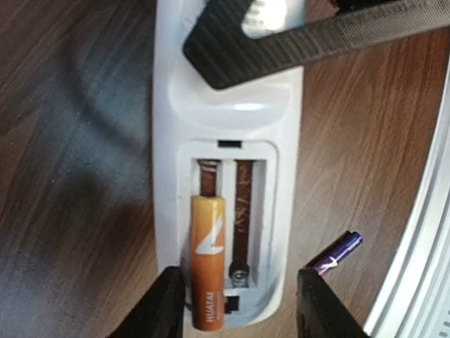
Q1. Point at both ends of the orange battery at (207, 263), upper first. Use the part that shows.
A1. (206, 196) and (209, 330)

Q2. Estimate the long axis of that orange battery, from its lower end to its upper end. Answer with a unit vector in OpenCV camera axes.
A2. x=0.00, y=-0.99, z=-0.11

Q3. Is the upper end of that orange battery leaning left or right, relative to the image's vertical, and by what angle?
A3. 1 deg left

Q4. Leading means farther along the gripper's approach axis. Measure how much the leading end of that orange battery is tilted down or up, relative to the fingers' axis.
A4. 62 deg up

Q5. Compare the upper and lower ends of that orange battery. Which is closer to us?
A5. upper

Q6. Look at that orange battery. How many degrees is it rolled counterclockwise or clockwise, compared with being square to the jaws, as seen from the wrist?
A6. 0 deg

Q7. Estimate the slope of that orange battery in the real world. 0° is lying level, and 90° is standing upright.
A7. 9 deg

